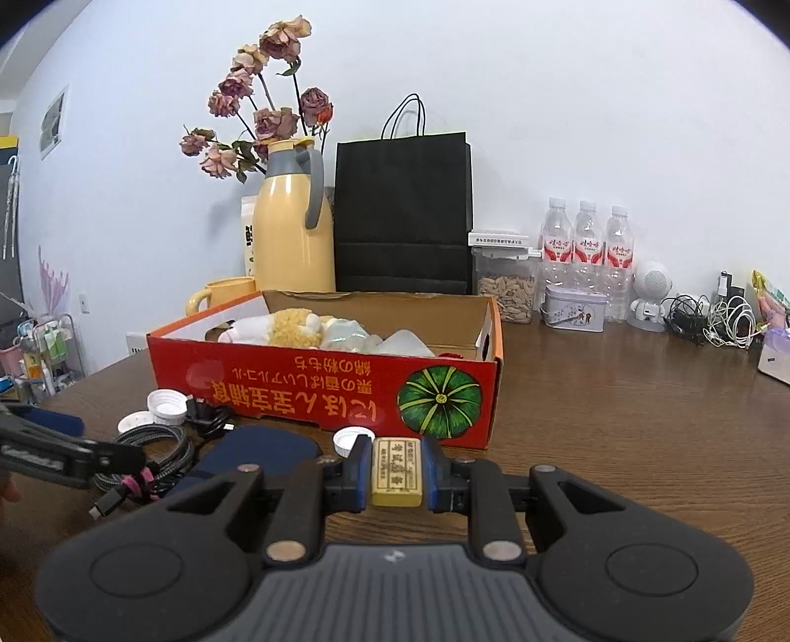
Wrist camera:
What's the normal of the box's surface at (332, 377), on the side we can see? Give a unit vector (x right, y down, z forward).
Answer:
[-0.23, 0.30, -0.93]
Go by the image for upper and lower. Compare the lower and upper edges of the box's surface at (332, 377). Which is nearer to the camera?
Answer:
Upper.
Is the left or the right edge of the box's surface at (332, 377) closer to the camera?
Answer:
Right.
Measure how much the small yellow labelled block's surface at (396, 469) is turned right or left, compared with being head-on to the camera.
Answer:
Right by 1 degree.
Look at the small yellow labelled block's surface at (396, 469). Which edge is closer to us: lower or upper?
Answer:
Lower.
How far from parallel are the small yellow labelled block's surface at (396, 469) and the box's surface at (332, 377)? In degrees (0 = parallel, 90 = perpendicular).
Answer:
81 degrees.
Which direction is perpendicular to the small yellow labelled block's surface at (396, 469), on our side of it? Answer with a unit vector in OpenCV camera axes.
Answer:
[0.01, -0.89, -0.45]
